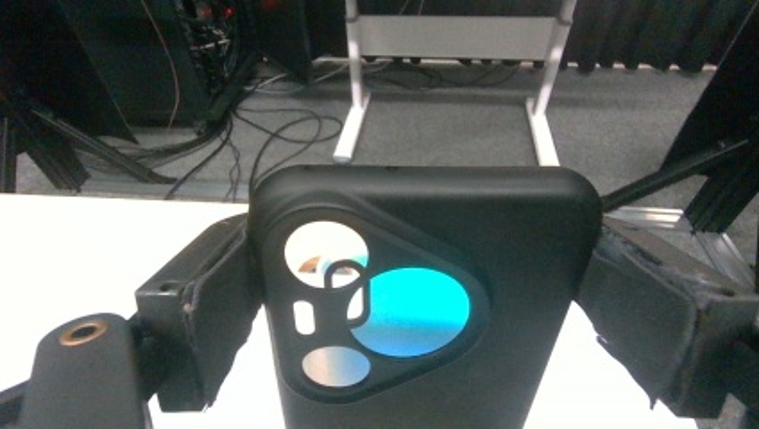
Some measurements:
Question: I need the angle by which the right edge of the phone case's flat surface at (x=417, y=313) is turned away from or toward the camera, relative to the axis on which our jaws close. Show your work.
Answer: Normal (right, down, forward): x=0.02, y=0.38, z=-0.92
Line between the fingertips: x=1.00, y=0.01, z=0.01
Result: 1° away from the camera

